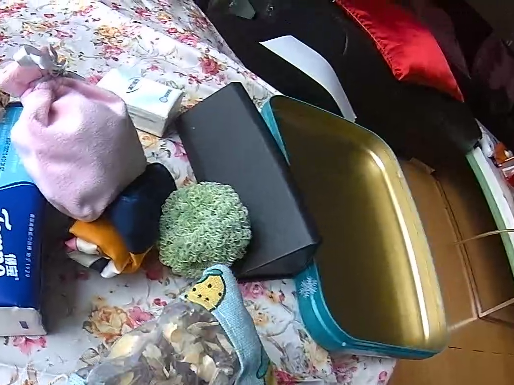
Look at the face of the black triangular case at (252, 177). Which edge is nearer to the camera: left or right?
right
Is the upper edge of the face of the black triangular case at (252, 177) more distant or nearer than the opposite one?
more distant
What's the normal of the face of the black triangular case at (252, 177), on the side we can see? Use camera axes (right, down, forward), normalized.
x=-0.38, y=-0.34, z=-0.86
